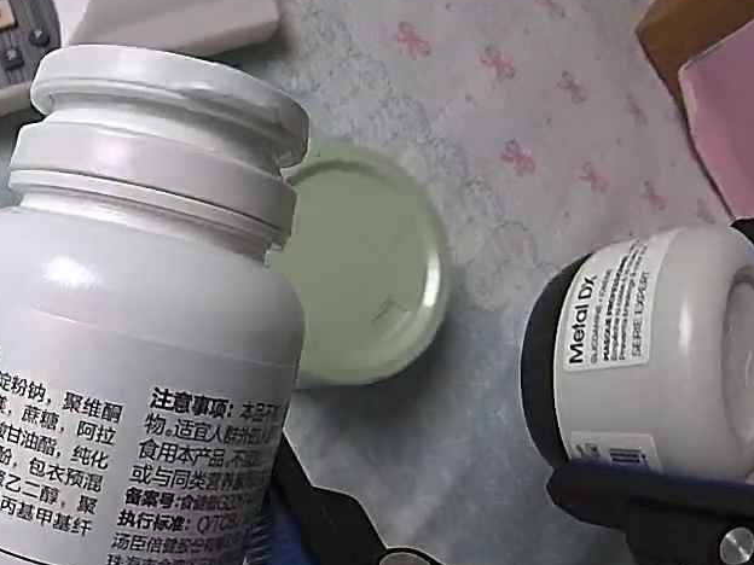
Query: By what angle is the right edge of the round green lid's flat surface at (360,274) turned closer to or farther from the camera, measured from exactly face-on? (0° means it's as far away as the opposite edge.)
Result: Farther by 25 deg
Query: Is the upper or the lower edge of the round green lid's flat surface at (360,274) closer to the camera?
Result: Lower
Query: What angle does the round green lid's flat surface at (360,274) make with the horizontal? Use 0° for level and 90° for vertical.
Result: 1 deg
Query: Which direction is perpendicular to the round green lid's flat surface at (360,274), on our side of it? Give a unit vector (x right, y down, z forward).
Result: x=0.44, y=-0.14, z=-0.89
